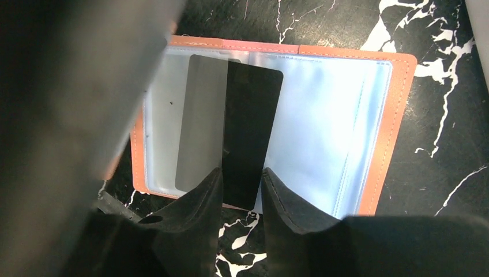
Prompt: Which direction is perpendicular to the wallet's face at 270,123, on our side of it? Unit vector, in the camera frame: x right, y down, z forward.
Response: [-0.16, 0.24, -0.96]

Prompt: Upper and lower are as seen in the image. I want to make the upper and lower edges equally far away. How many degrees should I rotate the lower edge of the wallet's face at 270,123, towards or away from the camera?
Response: Turn it 11 degrees towards the camera.

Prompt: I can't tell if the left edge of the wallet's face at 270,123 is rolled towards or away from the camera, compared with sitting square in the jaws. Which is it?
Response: Away.

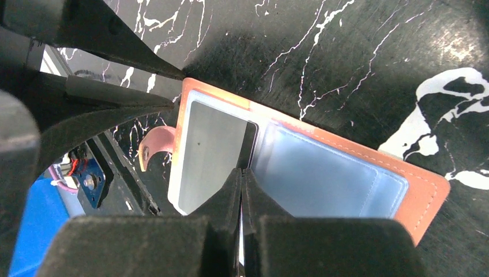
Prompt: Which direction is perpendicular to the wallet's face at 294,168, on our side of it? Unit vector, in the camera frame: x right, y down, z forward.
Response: [-0.58, 0.14, -0.80]

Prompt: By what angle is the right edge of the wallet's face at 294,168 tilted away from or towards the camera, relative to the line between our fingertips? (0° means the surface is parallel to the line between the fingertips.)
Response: 36 degrees towards.

